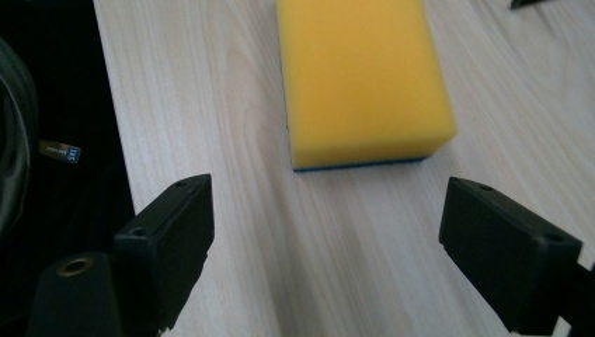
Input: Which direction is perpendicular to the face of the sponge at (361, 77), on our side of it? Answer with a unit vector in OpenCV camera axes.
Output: x=0.02, y=-0.26, z=-0.96
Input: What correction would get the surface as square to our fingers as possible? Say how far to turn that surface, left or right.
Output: 0°.
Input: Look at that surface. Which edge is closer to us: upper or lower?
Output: Lower.
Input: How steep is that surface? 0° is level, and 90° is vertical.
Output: 1°.
